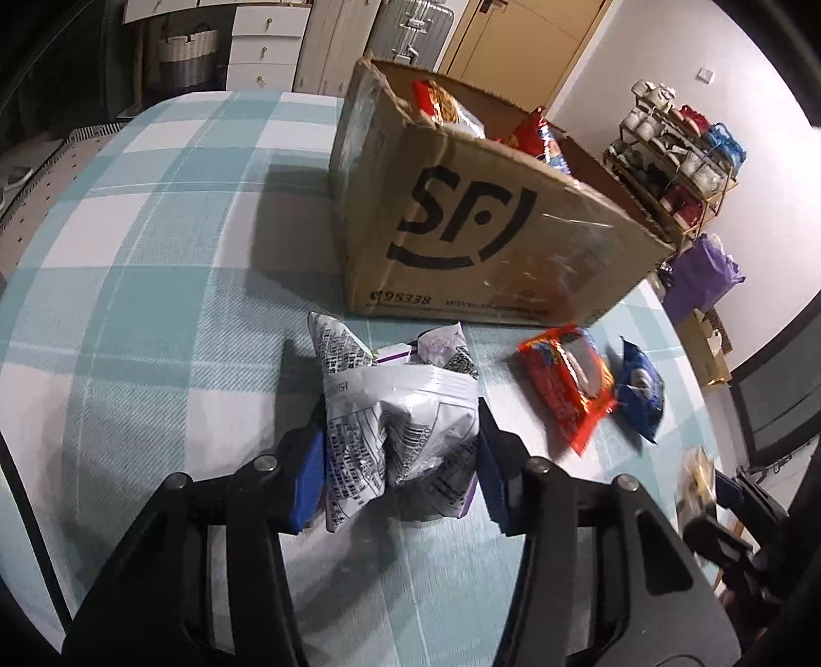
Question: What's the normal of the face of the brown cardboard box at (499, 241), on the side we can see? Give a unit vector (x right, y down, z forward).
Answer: [0.15, 0.84, -0.52]

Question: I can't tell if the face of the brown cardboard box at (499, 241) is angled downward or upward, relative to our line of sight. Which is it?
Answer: downward

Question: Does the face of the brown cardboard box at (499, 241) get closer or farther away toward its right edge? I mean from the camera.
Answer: farther away

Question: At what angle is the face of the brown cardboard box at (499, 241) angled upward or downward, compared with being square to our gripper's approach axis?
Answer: downward by 41°

